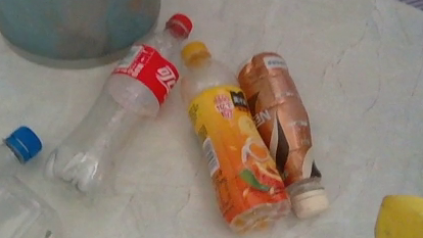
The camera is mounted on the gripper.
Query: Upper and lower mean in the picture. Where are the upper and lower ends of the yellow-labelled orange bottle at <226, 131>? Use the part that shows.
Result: <189, 43> and <266, 226>
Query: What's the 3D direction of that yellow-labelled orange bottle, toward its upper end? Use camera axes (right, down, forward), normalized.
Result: [-0.31, -0.78, 0.55]
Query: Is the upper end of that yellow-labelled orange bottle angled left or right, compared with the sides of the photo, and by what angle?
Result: Left by 23°.
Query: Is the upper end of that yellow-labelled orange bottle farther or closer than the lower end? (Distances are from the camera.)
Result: Farther.
